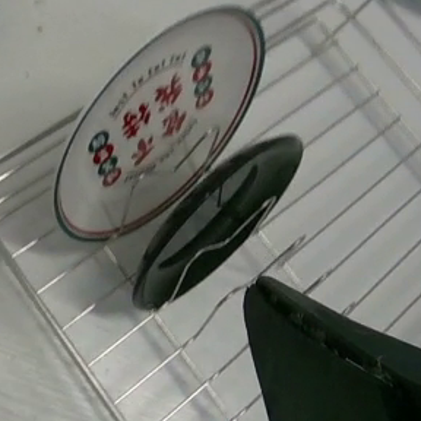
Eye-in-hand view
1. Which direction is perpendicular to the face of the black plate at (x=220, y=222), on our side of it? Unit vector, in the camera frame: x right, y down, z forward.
x=0.62, y=0.62, z=-0.48
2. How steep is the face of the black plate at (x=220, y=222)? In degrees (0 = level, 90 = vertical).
61 degrees
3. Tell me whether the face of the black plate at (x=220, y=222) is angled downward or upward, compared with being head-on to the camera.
Downward
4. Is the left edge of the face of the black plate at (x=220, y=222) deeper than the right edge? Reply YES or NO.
NO
